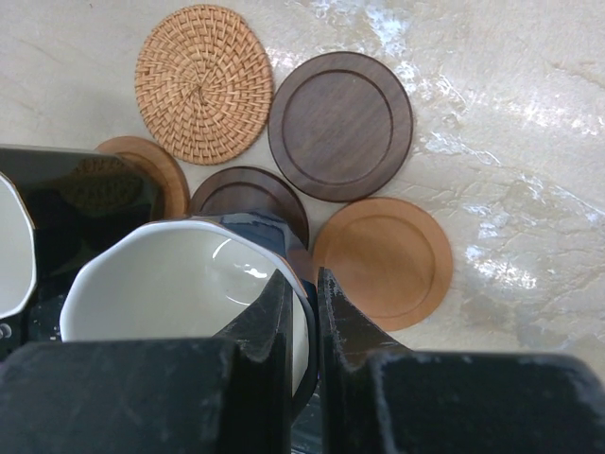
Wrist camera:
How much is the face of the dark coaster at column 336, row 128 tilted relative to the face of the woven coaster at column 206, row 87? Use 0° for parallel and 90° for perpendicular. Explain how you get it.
Normal (right, down, forward): [-0.26, 0.19, -0.95]
Other normal: [-0.24, 0.19, -0.95]
Result: 1 degree

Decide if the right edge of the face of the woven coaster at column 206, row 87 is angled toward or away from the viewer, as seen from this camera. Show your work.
Normal (right, down, forward): [-0.24, 0.19, -0.95]
Result: toward

